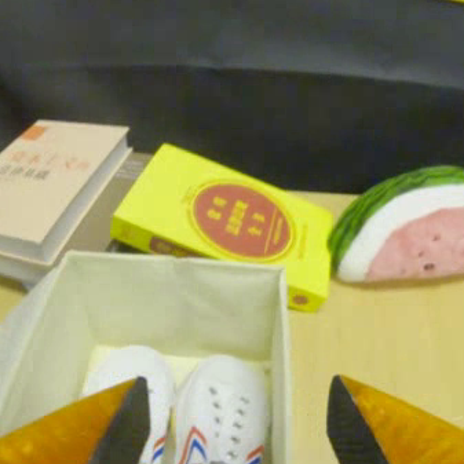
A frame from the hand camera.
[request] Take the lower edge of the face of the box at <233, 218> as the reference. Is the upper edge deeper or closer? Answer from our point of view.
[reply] Deeper
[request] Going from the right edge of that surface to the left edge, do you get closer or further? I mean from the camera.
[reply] Closer
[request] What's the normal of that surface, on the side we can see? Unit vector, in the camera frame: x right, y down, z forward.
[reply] x=0.40, y=-0.59, z=-0.71
